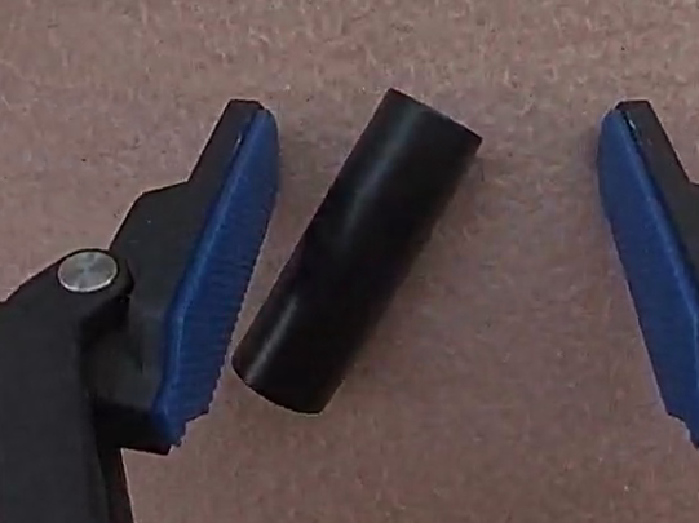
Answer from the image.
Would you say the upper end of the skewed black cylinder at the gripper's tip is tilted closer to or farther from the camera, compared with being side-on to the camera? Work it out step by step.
Ends: upper x=437, y=110; lower x=268, y=400
Axis, lower to upper (right, down, forward): (0.49, -0.85, -0.19)
Result: closer
